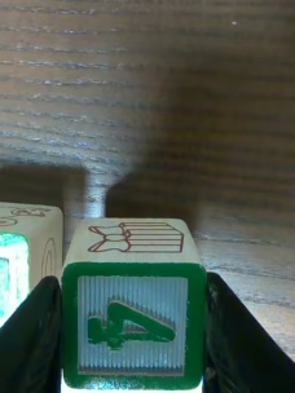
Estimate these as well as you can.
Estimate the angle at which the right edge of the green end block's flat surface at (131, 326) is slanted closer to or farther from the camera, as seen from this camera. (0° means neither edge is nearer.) farther by 2°
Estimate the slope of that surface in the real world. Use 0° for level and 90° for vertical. 12°
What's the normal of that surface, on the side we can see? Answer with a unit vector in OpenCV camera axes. x=0.07, y=0.05, z=-1.00
